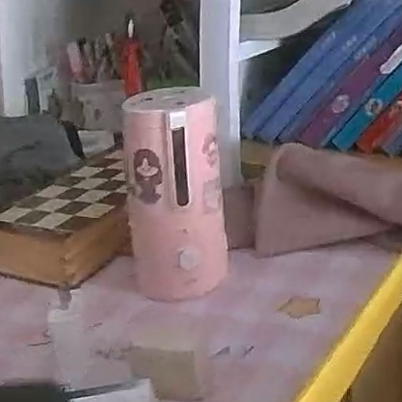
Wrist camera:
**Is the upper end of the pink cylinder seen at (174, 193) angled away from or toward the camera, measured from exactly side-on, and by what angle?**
Toward by 20 degrees.

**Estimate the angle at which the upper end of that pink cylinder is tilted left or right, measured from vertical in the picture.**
Left by 2 degrees.

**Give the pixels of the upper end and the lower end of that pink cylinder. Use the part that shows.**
(173, 88) and (181, 299)

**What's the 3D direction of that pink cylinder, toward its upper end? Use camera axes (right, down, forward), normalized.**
(-0.05, -0.94, -0.35)

